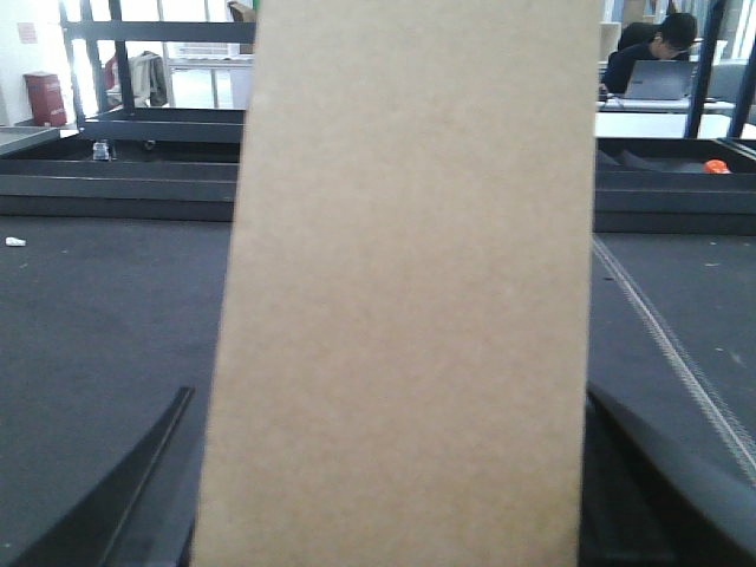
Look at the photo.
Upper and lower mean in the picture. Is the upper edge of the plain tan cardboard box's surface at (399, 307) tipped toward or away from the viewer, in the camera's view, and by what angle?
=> away by 2 degrees
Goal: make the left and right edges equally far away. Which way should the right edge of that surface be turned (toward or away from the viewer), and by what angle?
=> 0 degrees
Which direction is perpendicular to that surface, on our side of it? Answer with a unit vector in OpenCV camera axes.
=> (-0.04, -0.07, -1.00)
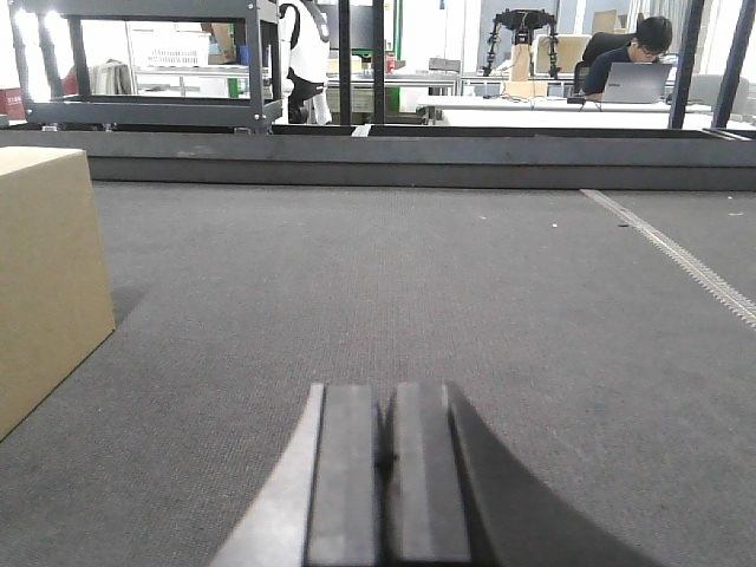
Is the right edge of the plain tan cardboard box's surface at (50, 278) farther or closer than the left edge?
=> farther
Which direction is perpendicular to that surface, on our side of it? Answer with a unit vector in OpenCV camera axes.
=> (1.00, -0.03, -0.06)
